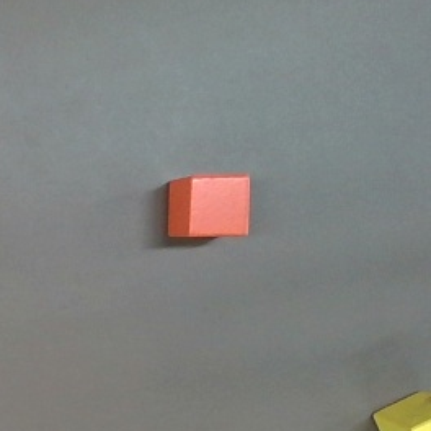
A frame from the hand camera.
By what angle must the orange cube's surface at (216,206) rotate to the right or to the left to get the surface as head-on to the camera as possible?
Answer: turn it 23 degrees to the left
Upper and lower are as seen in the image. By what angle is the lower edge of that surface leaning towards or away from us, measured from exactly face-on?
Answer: 8 degrees towards us
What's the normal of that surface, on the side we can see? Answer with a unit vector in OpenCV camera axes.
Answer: (0.38, -0.11, -0.92)
